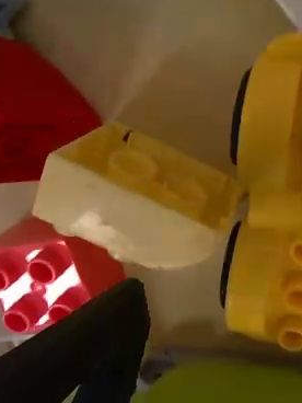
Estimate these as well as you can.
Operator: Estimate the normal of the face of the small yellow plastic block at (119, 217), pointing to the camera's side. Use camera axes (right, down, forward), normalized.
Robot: x=-0.39, y=0.37, z=-0.85
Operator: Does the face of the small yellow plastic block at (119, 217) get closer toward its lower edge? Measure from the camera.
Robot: no
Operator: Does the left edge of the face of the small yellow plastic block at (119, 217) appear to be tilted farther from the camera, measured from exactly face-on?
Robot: yes
